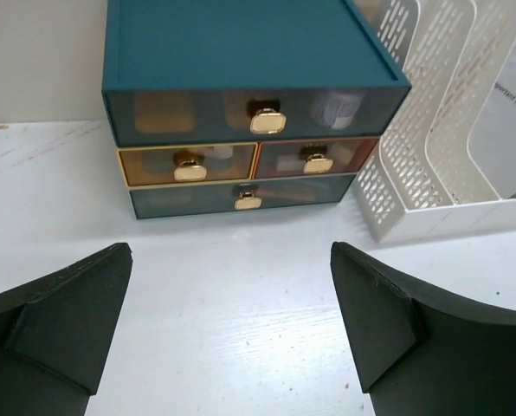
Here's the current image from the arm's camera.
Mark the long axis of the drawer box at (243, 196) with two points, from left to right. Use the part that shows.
(131, 205) and (355, 187)
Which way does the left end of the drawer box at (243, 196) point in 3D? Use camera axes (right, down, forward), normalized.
x=-0.97, y=0.08, z=-0.23
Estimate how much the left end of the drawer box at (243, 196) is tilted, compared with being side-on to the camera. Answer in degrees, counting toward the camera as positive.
12
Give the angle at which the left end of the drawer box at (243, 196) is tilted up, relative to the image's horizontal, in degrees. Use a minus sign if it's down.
-5
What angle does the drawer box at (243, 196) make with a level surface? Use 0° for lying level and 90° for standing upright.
1°
